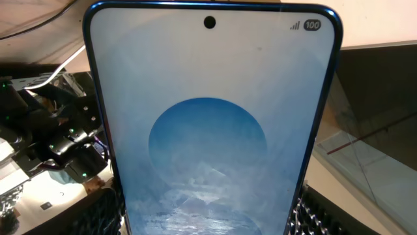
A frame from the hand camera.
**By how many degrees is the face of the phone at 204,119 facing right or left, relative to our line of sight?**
3 deg left.

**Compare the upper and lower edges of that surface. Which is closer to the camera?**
Upper.

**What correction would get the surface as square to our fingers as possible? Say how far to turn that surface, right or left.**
Turn it 2 deg right.

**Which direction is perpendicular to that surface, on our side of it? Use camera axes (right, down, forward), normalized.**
x=-0.04, y=0.42, z=-0.91

